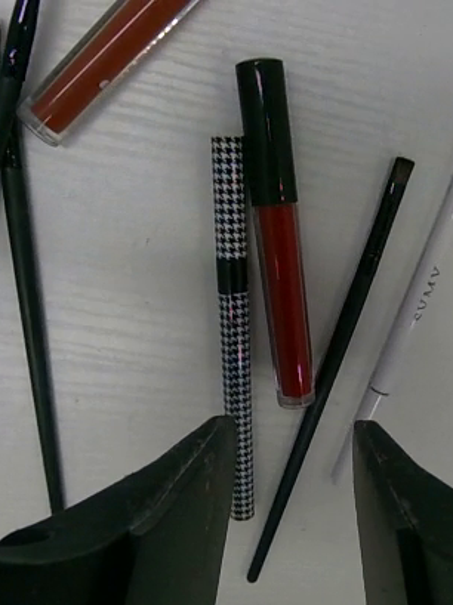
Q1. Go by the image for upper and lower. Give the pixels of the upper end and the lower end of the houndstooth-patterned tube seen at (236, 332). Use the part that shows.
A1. (226, 138) and (246, 519)

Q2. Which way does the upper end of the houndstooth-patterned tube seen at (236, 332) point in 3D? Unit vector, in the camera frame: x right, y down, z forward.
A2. [-0.05, -0.96, -0.29]

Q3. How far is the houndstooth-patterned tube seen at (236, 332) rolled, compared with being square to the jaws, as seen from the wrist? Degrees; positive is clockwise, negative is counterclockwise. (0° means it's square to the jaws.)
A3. 0

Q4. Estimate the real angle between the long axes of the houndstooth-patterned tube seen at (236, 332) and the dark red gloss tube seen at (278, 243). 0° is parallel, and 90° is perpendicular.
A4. 5°

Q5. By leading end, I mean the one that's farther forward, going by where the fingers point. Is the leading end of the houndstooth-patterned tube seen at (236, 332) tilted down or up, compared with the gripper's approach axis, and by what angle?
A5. 63° up

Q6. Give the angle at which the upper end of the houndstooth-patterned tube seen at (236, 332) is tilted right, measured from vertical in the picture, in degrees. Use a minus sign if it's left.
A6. -3

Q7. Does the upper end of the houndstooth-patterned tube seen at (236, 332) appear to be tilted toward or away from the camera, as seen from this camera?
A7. Toward the camera

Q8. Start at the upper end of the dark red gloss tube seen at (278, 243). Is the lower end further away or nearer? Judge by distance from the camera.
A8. Further away

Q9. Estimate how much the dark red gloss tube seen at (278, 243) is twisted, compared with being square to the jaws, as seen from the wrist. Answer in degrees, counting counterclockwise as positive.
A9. 6

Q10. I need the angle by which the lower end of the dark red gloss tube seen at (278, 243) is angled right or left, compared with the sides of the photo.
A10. 7° right

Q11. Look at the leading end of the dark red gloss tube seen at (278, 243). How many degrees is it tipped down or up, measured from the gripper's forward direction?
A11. 63° up

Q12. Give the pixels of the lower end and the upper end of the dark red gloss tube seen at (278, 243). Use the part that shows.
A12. (297, 408) and (257, 59)

